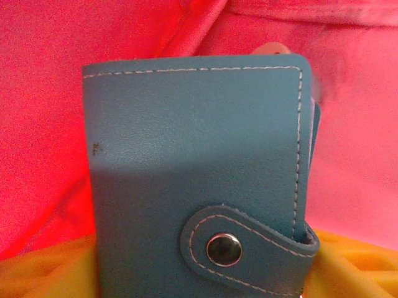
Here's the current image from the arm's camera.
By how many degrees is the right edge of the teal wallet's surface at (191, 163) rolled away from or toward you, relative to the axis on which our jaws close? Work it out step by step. Normal (right, down, forward): x=0.02, y=0.11, z=-0.99
Line between the fingertips: x=1.00, y=-0.02, z=-0.01
Result: Away by 1°.
